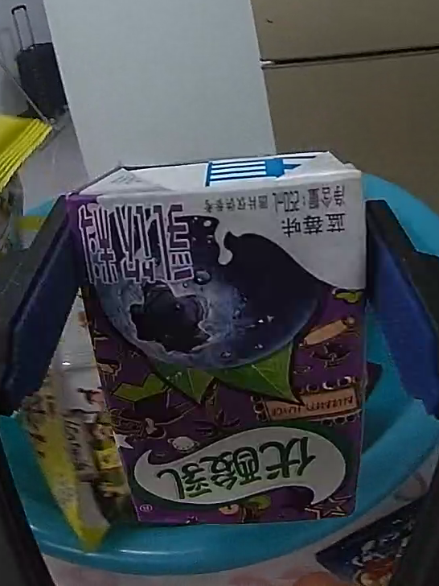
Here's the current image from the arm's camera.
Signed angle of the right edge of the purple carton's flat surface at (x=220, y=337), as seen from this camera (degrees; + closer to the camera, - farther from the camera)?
3
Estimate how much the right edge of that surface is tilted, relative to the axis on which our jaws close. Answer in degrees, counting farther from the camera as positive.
-3
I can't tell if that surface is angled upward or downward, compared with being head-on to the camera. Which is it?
down
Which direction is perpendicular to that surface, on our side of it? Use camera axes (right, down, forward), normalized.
(-0.05, 0.37, -0.93)
